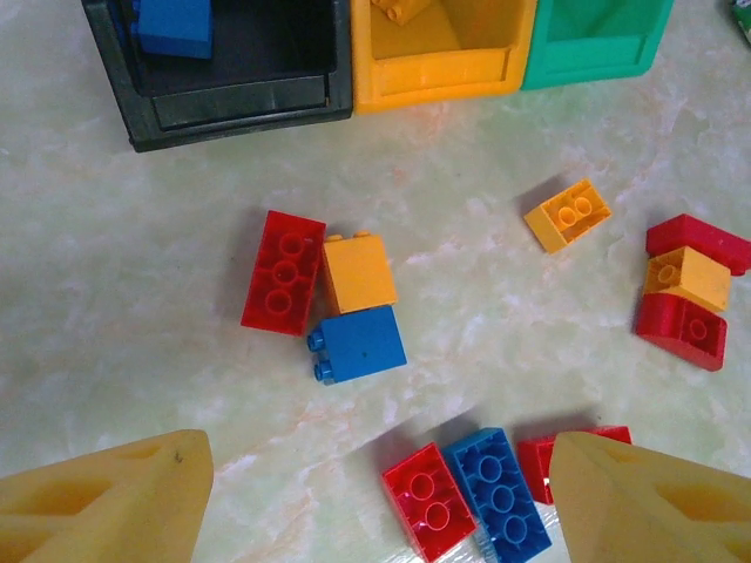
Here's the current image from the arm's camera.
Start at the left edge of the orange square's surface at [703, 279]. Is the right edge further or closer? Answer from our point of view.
further
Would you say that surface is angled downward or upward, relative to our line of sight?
up
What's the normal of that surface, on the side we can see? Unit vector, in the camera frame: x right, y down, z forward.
x=0.26, y=-0.21, z=-0.94
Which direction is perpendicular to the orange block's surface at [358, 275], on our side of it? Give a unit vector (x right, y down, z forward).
x=0.25, y=-0.28, z=-0.93
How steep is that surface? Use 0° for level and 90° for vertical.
1°
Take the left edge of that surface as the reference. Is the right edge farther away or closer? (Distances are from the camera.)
farther away
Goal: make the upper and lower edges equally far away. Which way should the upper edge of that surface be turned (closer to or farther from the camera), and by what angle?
turn it 17° closer to the camera
